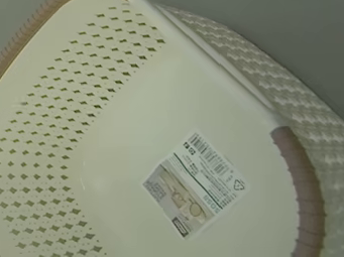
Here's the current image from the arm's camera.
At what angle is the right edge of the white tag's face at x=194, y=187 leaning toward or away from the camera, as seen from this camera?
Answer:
toward by 34°
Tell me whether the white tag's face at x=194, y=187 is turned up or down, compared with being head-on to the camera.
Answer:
down
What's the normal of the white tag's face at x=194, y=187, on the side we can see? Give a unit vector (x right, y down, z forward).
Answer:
(-0.56, 0.11, -0.82)
